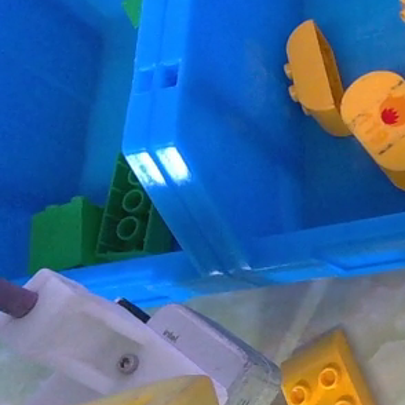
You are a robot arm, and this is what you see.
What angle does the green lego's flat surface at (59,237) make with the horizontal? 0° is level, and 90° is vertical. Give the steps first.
Normal (right, down, forward): x=-0.55, y=-0.30, z=-0.78
Up: x=-0.55, y=-0.34, z=-0.77
Result: 2°

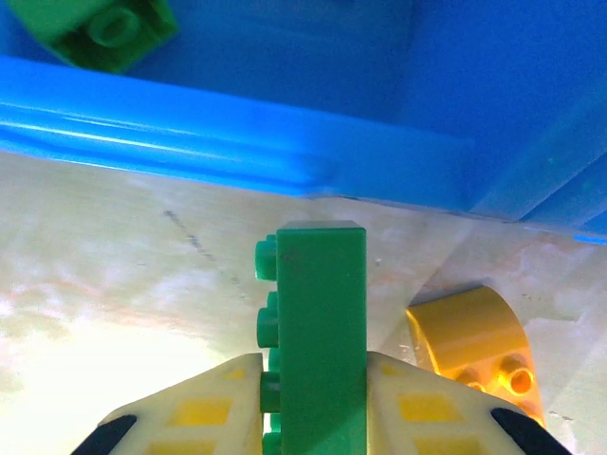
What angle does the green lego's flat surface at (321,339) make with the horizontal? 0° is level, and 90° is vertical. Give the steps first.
Normal (right, down, forward): x=0.01, y=0.05, z=-1.00
Up: x=0.09, y=0.07, z=-0.99
Result: 5°

